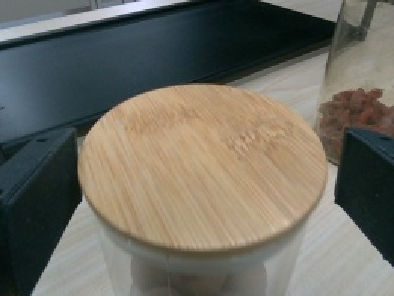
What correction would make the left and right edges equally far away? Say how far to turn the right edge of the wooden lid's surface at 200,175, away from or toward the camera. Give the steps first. Normal (right, down, forward): x=0.00, y=-0.76, z=-0.65
Result: Turn it 1° toward the camera
